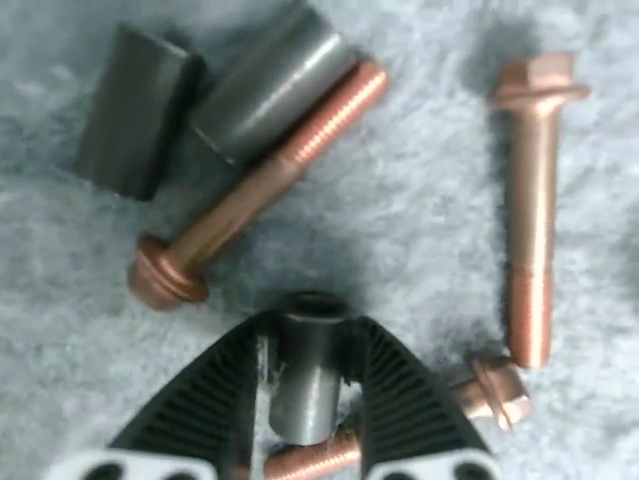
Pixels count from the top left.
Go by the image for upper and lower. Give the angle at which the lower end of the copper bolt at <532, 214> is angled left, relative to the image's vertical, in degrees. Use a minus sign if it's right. 1
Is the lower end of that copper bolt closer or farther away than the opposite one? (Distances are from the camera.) Farther away
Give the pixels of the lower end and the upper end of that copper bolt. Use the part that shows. <528, 367> and <535, 55>
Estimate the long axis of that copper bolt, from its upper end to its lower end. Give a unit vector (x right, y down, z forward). (0.13, 0.94, 0.32)
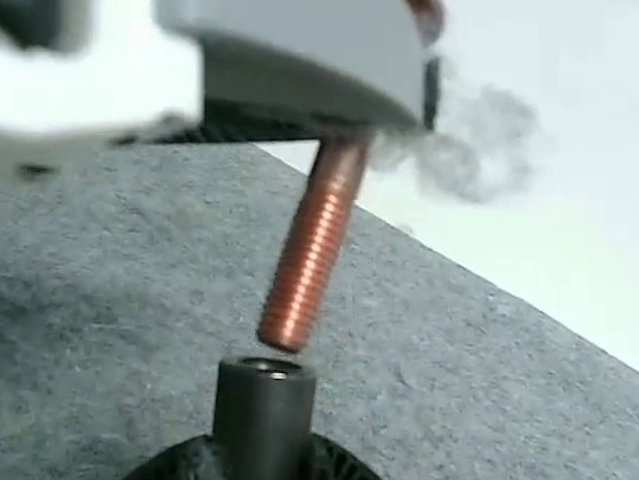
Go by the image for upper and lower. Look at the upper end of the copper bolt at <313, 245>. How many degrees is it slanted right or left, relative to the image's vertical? 19 degrees right
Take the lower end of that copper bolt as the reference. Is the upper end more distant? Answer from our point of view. Yes
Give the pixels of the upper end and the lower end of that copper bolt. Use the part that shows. <351, 134> and <278, 349>
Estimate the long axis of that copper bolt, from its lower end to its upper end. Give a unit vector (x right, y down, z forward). (0.31, -0.92, 0.22)
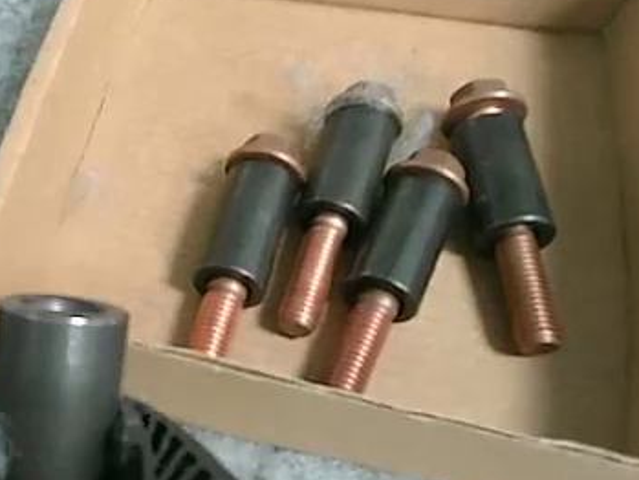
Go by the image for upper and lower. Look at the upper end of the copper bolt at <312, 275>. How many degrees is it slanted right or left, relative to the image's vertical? 20 degrees right
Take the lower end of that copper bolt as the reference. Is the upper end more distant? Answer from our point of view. Yes
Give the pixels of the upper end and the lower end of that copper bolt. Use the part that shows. <335, 213> and <290, 337>
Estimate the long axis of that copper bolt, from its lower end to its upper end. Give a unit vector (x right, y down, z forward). (0.28, -0.82, 0.50)
